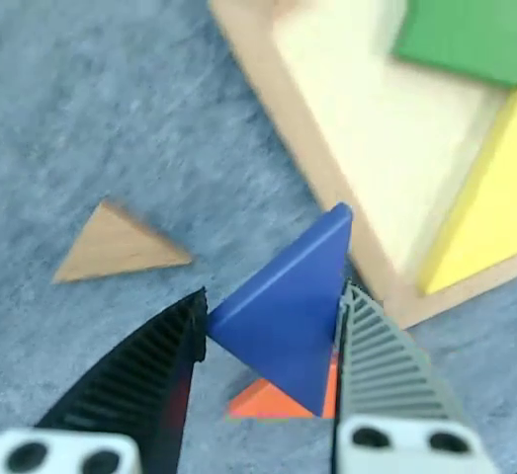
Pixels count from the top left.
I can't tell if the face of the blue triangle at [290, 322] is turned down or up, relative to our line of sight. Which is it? Down.
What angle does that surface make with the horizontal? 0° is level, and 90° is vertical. 10°.
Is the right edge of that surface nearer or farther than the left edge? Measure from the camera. Farther.
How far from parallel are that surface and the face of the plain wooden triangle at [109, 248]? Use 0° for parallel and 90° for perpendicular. 10°.
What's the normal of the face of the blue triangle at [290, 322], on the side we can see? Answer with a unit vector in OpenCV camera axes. x=0.21, y=0.42, z=-0.88
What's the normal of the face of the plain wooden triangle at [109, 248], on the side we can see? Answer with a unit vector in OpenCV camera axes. x=0.04, y=0.38, z=-0.92
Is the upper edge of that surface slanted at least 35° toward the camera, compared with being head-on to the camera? Nope.
